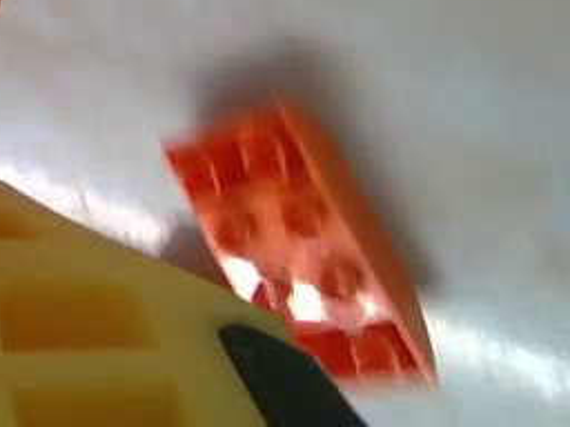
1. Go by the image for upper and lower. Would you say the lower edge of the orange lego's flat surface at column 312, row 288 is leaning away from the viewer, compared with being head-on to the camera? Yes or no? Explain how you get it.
Normal (right, down, forward): [-0.18, 0.44, -0.88]
Result: Yes.
